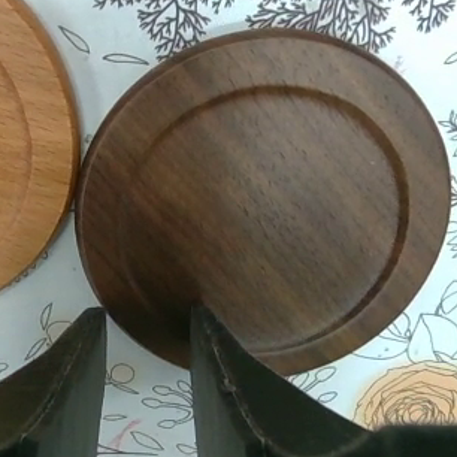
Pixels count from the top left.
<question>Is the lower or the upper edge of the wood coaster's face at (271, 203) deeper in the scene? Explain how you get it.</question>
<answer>Normal (right, down, forward): [0.14, 0.39, -0.91]
Result: Lower.</answer>
